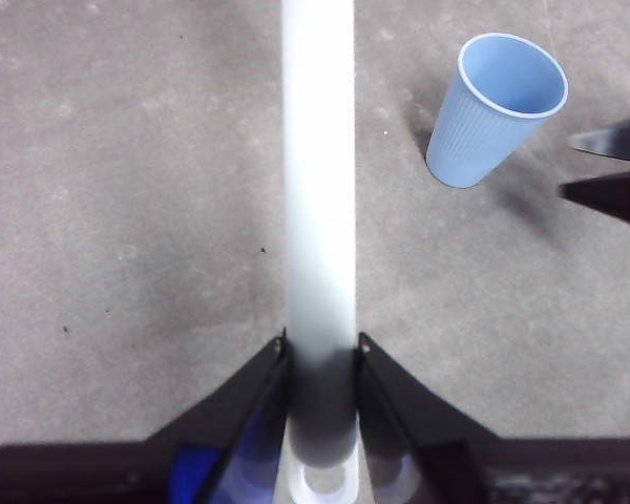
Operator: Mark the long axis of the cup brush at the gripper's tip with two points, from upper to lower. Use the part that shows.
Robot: (319,0) and (322,503)
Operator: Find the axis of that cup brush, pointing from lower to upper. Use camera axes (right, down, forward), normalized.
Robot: x=-0.01, y=-1.00, z=-0.04
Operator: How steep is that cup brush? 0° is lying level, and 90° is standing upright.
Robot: 30 degrees.
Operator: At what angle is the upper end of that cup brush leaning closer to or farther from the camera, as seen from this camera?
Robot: 3 degrees closer to the camera.
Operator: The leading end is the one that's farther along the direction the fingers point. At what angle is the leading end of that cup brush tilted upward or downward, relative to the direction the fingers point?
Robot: 72 degrees upward.
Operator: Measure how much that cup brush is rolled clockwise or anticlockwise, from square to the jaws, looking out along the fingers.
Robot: 0 degrees.
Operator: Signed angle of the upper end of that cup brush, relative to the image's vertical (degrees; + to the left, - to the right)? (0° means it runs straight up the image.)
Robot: 0
